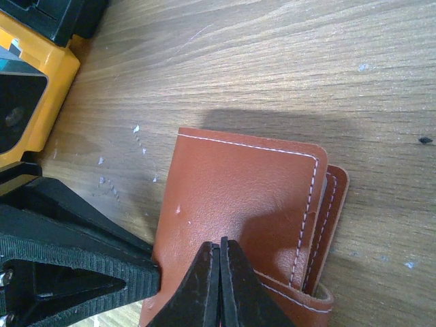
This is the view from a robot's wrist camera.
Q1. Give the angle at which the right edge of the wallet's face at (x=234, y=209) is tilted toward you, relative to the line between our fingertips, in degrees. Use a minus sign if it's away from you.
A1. 29

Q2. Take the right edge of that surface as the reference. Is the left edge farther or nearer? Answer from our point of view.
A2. farther

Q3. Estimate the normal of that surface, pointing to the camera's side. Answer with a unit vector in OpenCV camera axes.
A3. [-0.50, -0.20, -0.84]

